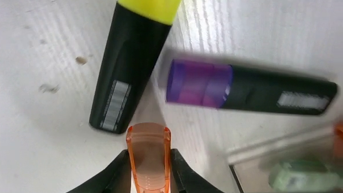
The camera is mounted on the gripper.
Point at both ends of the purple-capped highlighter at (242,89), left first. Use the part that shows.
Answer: (167,80) and (334,100)
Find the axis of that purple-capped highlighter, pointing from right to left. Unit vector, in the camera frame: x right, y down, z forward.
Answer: [-0.97, -0.11, -0.22]
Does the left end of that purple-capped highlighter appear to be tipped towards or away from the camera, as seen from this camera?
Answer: Towards the camera
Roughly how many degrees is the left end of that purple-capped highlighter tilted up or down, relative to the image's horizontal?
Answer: Up by 7 deg
